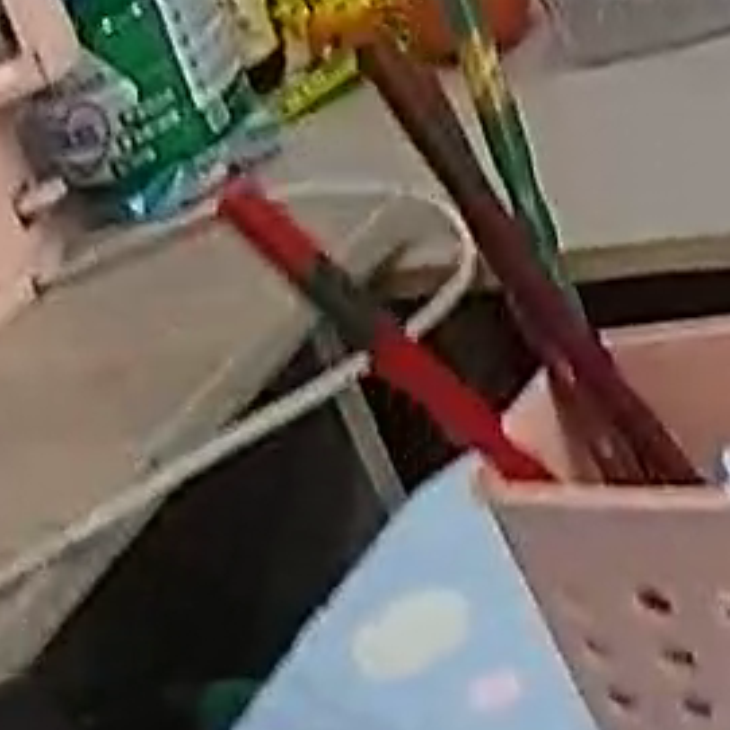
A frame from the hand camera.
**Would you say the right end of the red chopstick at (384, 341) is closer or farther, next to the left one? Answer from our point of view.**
farther

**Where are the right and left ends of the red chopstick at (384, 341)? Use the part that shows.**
(548, 495) and (225, 183)

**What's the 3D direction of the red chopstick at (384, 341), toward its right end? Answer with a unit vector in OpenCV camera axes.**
[0.68, 0.61, 0.40]

